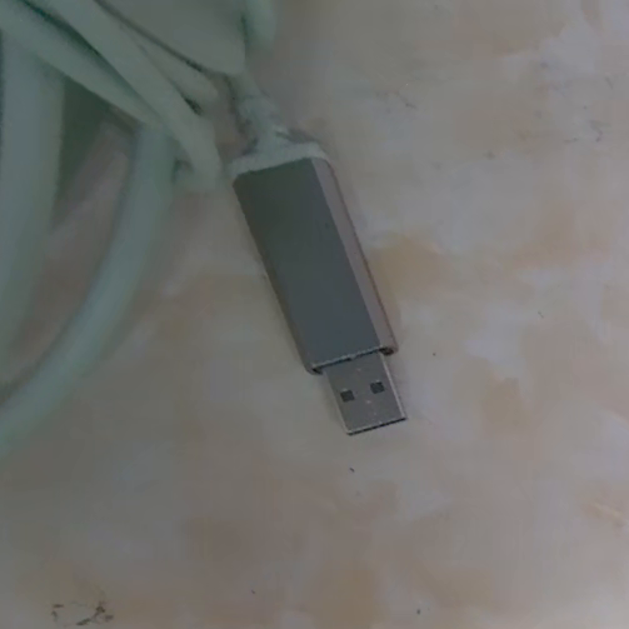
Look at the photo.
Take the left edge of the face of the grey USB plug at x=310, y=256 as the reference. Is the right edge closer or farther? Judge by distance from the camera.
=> closer
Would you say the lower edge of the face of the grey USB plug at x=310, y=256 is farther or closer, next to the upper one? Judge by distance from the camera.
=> closer
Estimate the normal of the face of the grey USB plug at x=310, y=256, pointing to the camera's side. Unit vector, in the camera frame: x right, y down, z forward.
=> [-0.26, -0.19, -0.95]
